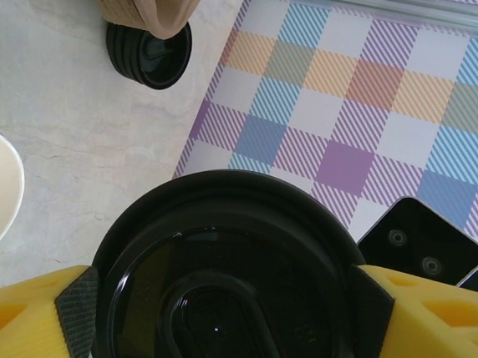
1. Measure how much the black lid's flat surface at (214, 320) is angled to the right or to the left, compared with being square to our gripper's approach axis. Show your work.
Normal (right, down, forward): x=-0.01, y=0.14, z=-0.99
Fingers: x=-0.05, y=-0.49, z=0.87
Result: to the left by 4°
